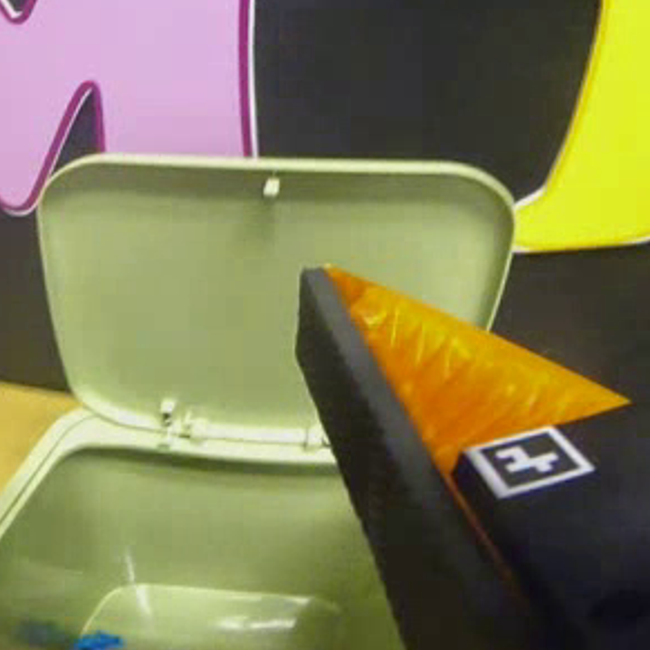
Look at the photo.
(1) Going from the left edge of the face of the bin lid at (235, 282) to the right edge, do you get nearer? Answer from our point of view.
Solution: Yes
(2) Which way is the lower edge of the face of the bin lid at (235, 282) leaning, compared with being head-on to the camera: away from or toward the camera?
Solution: Away
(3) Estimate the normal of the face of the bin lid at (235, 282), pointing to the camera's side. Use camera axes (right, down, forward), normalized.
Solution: (-0.10, 0.70, -0.70)
